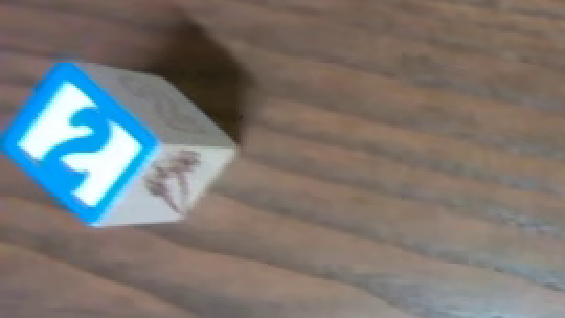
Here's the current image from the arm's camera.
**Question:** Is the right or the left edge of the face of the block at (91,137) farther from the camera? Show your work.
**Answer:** Normal (right, down, forward): (-0.51, 0.00, -0.86)
Result: left

